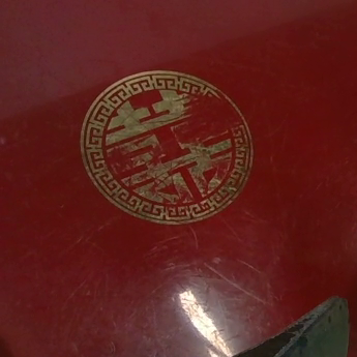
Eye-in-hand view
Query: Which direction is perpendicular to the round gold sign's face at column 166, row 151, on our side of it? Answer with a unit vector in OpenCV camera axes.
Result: (-0.22, -0.12, -0.97)
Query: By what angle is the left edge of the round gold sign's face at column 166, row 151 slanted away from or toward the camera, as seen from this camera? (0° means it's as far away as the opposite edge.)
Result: away from the camera by 14°
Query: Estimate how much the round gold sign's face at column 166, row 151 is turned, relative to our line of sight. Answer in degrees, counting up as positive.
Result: 10
